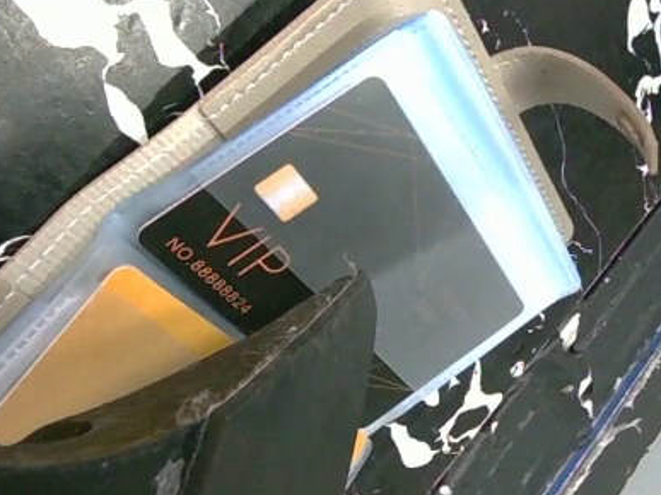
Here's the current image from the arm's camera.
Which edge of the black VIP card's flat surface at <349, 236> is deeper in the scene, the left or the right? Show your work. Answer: Normal (right, down, forward): [0.30, 0.55, -0.78]
Result: right
